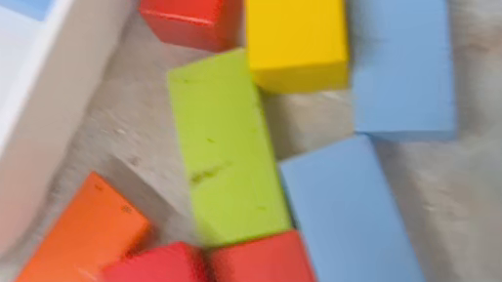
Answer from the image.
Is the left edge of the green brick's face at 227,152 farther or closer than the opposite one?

farther

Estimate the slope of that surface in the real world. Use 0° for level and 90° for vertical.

2 deg

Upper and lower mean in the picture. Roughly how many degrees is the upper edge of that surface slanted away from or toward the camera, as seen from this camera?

away from the camera by 10 deg

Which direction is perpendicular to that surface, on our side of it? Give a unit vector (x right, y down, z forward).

x=-0.17, y=-0.19, z=-0.97

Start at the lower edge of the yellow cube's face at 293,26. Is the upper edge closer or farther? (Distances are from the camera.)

farther

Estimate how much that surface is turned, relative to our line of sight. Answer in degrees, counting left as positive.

6

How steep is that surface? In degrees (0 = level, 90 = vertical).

3 deg

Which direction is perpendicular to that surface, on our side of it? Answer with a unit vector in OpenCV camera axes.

x=-0.16, y=-0.17, z=-0.97

